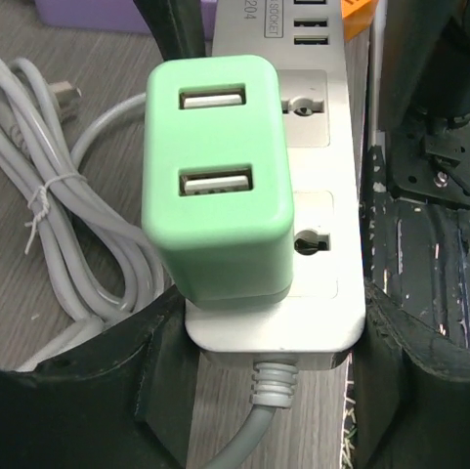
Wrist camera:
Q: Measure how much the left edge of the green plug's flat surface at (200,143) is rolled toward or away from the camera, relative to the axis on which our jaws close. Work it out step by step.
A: Normal (right, down, forward): [-0.08, -0.39, -0.92]
Line between the fingertips: [0.99, 0.00, -0.11]
Result: toward by 1 deg
